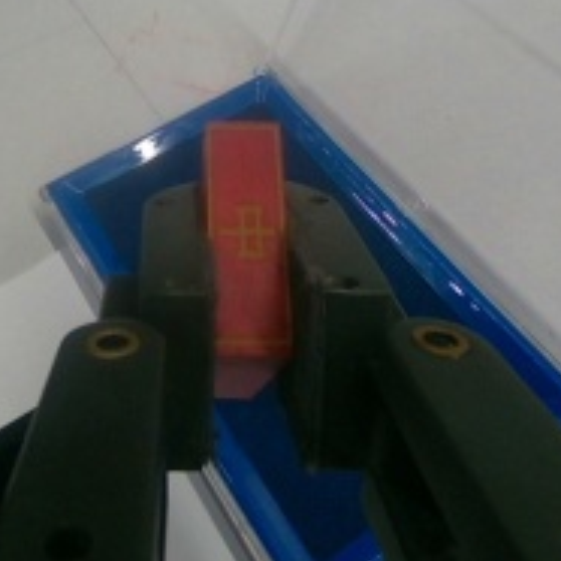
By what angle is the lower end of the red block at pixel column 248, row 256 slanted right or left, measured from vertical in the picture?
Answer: 4° right
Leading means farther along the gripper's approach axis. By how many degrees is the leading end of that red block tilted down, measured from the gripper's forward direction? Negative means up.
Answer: -46
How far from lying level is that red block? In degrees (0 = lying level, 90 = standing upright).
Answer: 7°
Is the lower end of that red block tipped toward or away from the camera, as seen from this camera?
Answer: toward
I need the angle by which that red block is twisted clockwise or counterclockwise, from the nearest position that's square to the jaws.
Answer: 1° counterclockwise
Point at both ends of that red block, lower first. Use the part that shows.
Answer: column 257, row 396 and column 239, row 122
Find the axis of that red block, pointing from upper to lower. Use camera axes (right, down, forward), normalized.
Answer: x=0.07, y=0.95, z=-0.32
